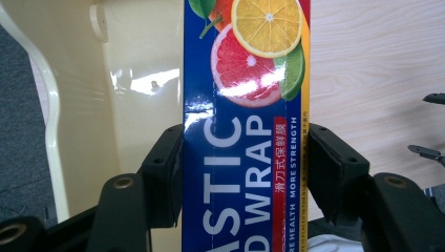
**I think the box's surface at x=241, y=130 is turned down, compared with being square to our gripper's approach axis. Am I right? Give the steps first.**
Normal (right, down, forward): (0.05, -0.01, -1.00)
Fingers: (0.00, -0.30, 0.95)
Result: nope

